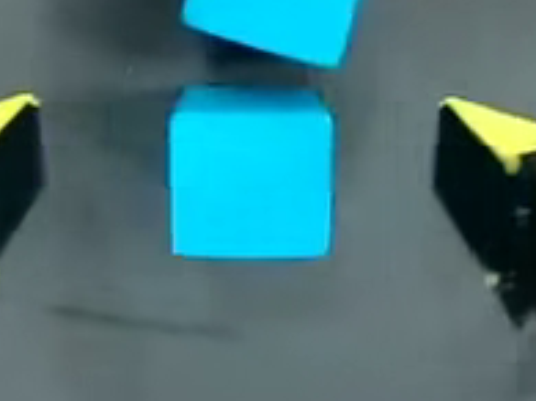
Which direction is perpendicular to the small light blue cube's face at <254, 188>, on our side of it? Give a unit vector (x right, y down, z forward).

[0.06, 0.33, -0.94]

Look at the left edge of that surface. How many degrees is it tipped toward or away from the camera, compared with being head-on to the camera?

toward the camera by 2°

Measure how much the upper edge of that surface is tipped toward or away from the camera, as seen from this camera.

toward the camera by 18°

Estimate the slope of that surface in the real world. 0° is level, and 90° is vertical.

2°

